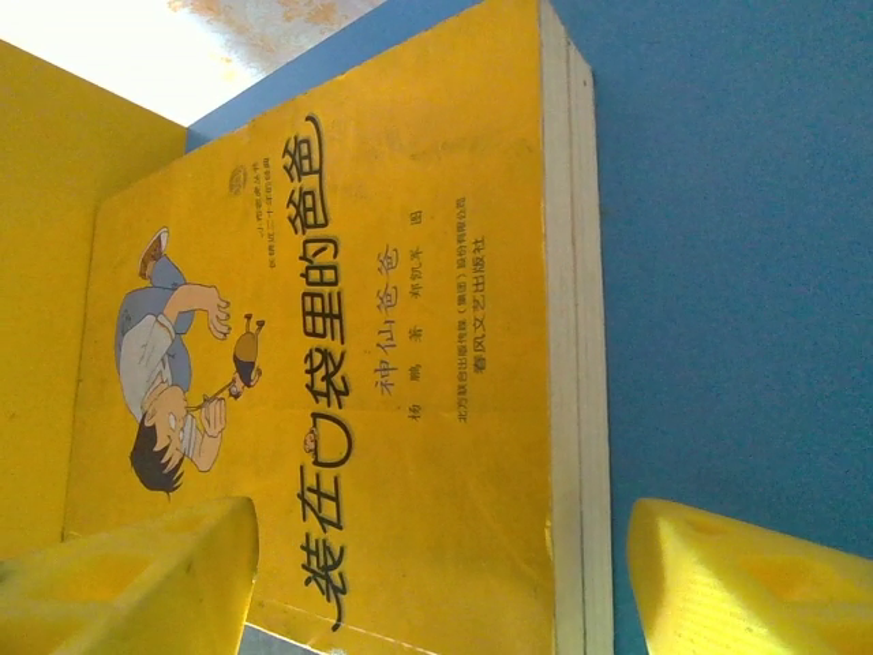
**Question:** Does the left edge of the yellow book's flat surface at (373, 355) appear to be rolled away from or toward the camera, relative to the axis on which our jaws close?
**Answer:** Away.

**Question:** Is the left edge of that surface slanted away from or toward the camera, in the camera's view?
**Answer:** Away.

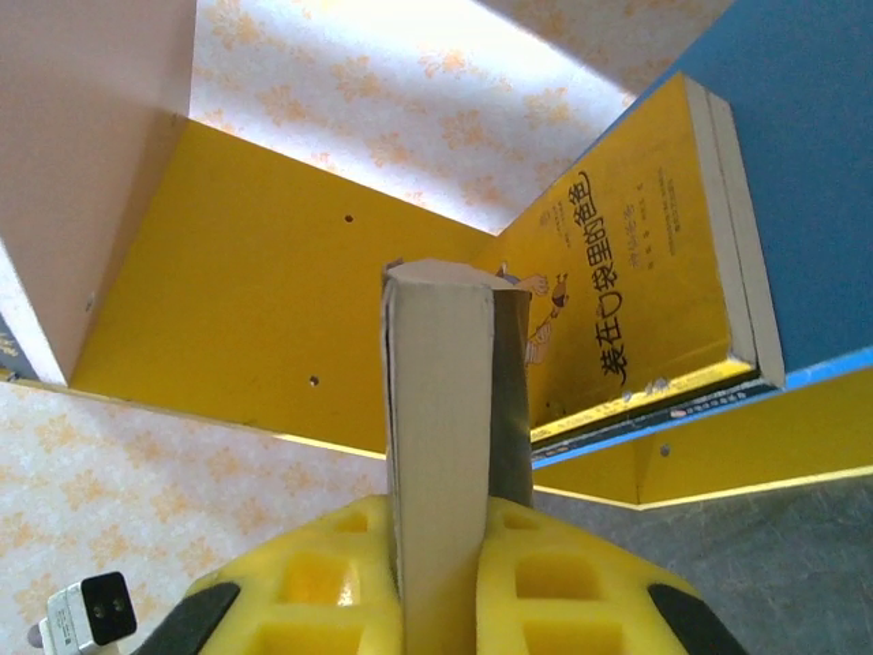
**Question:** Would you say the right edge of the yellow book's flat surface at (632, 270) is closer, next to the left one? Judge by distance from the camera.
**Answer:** Yes.

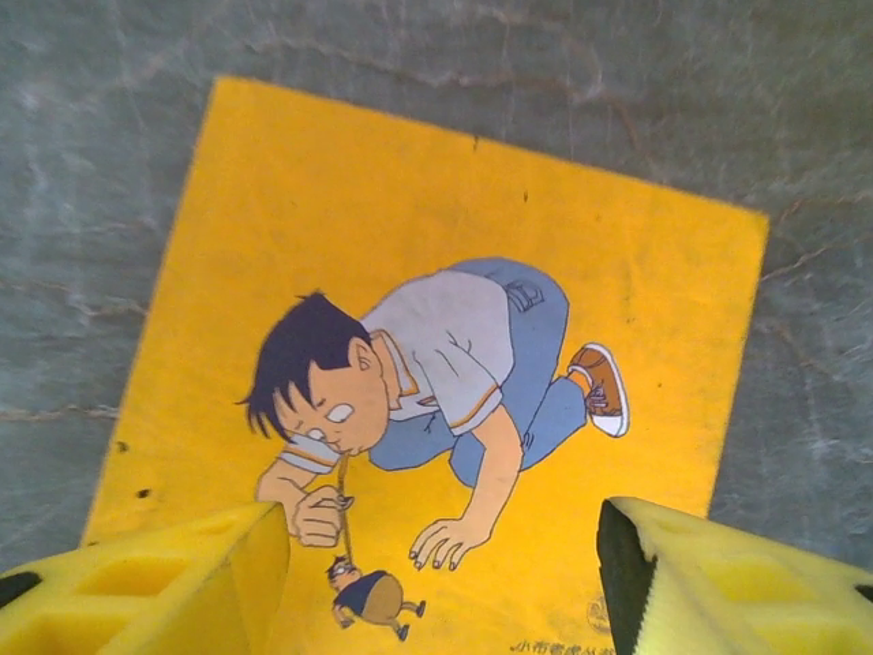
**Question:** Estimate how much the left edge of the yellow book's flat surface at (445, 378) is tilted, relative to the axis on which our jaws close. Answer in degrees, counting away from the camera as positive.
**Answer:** -3

